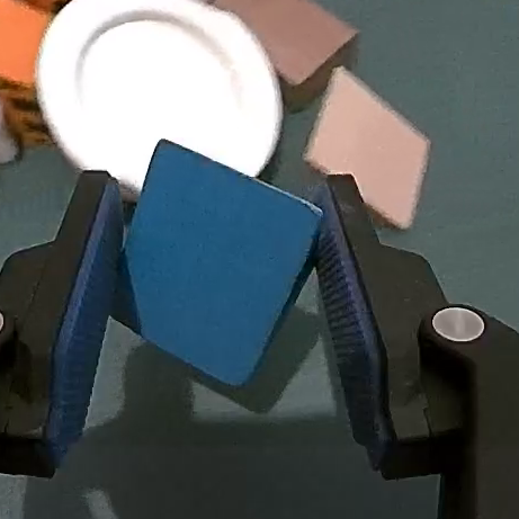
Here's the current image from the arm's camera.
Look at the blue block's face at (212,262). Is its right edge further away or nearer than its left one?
nearer

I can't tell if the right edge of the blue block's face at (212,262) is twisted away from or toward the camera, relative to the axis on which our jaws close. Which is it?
toward the camera

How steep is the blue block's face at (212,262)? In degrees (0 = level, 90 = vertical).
28 degrees

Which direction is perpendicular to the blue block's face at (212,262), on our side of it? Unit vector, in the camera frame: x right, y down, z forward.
x=-0.21, y=0.10, z=-0.97

